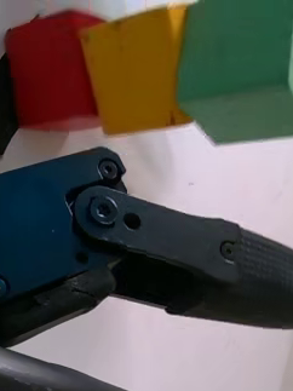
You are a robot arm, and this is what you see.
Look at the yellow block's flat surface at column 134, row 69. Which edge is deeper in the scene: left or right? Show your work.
Normal (right, down, forward): (-0.42, 0.20, -0.89)
Result: the left edge
